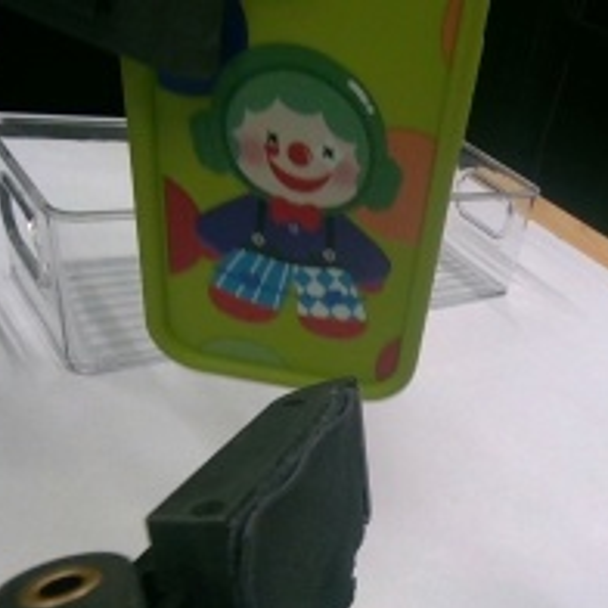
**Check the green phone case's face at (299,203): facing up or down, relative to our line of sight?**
Down

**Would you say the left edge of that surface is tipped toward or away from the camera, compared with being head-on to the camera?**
Away

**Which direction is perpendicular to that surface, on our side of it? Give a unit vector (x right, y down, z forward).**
(-0.24, 0.52, -0.82)

